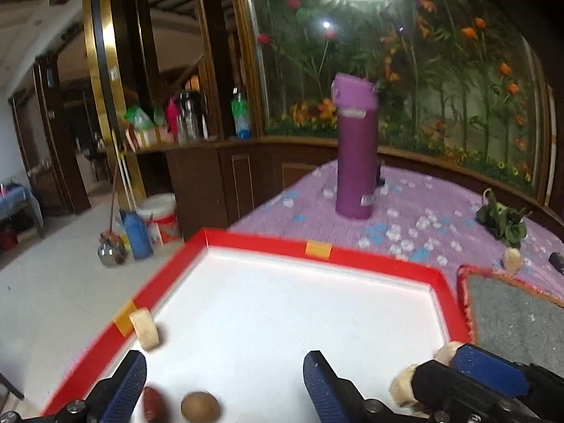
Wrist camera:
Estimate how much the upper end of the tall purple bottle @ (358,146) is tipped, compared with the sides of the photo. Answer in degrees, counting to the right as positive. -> 0
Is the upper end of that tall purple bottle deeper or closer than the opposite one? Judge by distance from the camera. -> Closer.
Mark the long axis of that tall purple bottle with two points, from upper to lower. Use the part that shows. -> (354,74) and (354,218)
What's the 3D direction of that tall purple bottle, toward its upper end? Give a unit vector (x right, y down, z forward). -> (-0.03, -0.92, -0.39)
